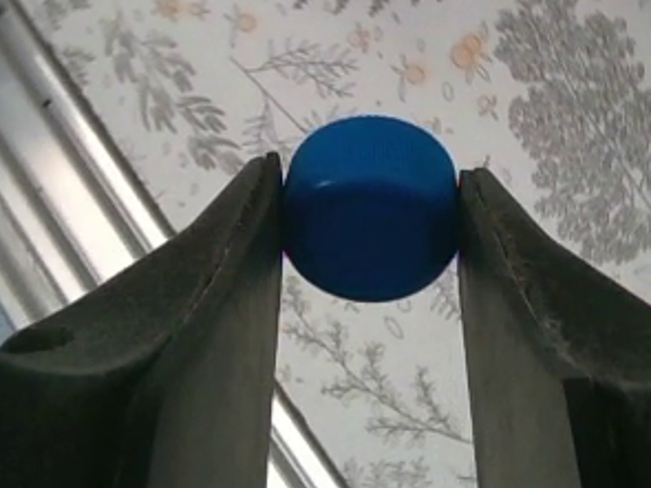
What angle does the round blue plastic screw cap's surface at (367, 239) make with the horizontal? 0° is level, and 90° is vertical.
37°
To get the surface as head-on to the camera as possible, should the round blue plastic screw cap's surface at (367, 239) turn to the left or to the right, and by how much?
Turn it 3° to the right
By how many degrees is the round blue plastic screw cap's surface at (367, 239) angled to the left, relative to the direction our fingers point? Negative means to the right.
1
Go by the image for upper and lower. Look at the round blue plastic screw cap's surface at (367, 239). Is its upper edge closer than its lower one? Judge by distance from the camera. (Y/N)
Y
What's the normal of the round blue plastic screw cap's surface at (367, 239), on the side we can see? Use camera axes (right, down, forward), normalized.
[-0.08, 0.61, -0.78]
